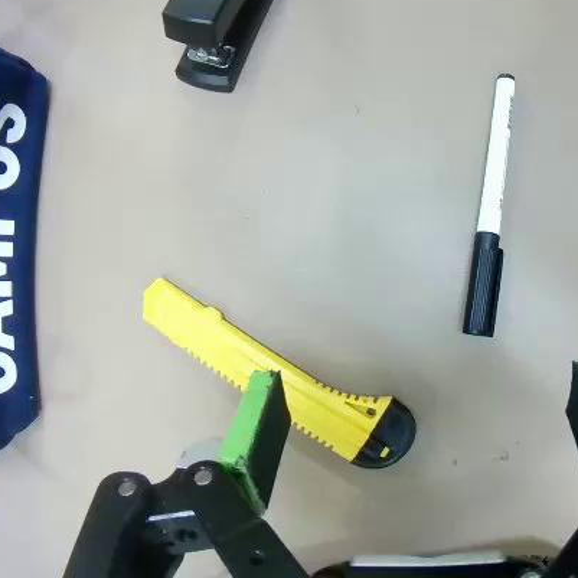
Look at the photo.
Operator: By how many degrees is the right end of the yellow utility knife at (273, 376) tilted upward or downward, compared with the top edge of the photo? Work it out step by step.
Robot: Ends: right (408, 450); left (144, 293)
Result: downward by 31 degrees
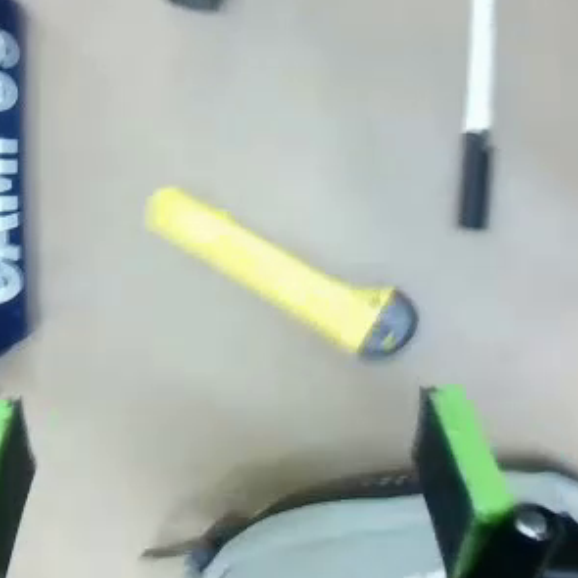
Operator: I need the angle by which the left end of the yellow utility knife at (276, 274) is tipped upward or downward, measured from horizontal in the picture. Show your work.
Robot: Ends: left (147, 200); right (405, 349)
Result: upward by 30 degrees
